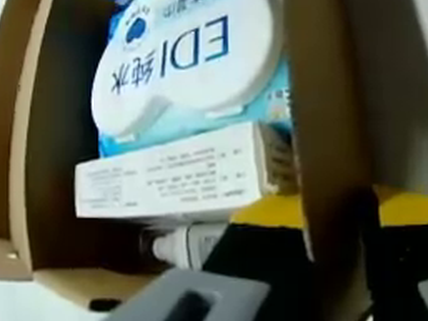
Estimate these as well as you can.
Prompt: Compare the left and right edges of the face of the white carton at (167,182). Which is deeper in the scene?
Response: left

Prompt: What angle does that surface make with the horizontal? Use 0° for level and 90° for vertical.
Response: 1 degree

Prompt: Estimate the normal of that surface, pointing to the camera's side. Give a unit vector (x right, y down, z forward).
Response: x=-0.63, y=-0.09, z=-0.77

